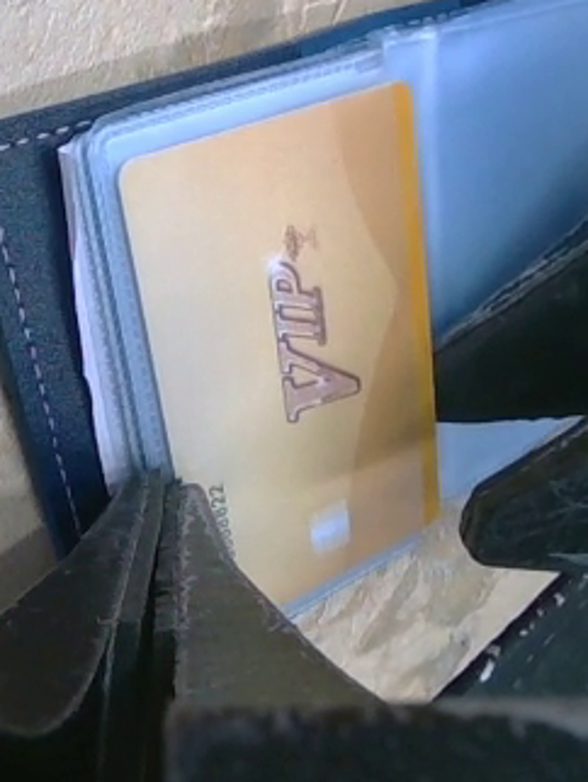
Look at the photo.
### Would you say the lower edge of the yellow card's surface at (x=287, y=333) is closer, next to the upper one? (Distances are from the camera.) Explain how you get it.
Normal (right, down, forward): (0.63, 0.27, -0.73)
Result: No

